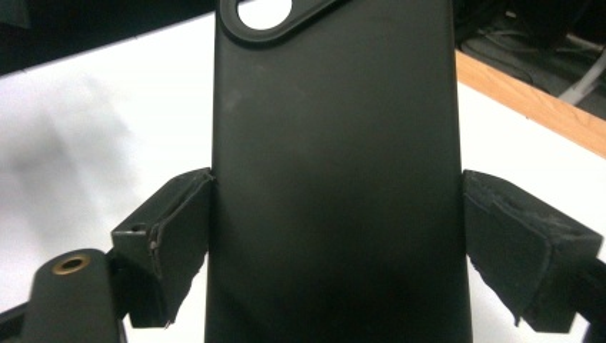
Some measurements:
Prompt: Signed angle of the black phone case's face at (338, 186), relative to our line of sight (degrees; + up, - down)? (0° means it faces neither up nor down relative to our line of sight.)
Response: 2

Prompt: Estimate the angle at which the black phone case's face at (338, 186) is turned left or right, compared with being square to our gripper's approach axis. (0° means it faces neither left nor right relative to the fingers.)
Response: left by 6 degrees

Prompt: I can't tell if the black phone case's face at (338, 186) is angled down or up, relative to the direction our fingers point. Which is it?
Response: up

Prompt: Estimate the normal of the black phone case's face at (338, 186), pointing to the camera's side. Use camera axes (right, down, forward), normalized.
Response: [-0.09, -0.08, -0.99]

